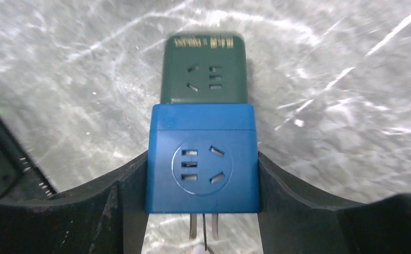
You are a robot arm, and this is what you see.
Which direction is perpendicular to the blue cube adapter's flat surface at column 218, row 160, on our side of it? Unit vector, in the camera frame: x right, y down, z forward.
[-0.03, -0.30, -0.95]
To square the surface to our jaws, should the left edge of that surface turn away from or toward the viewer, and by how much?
0 deg.
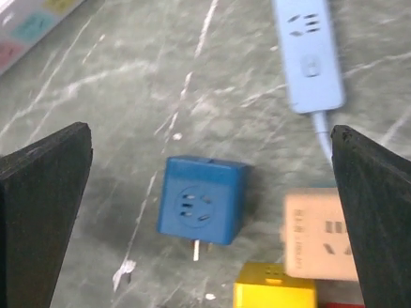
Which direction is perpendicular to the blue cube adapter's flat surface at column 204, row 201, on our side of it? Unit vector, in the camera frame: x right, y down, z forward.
[-0.26, 0.00, -0.97]
